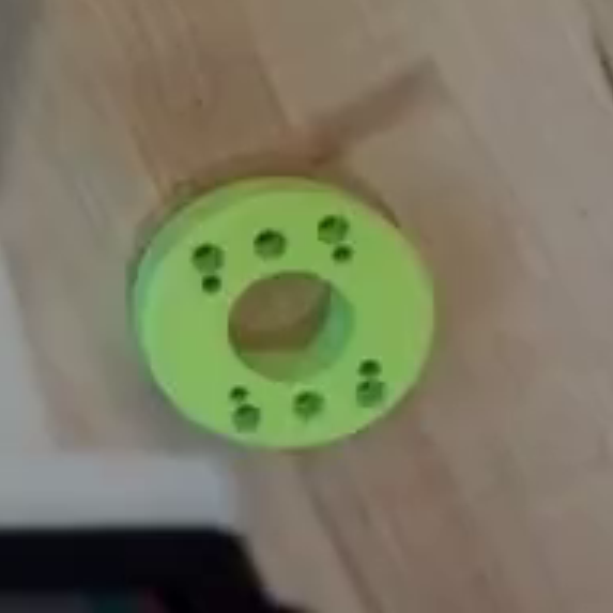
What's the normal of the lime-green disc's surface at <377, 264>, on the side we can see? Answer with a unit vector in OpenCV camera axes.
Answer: (0.33, 0.40, -0.85)
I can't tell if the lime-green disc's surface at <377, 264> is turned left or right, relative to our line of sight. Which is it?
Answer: right
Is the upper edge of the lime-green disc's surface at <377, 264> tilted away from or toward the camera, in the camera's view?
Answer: toward
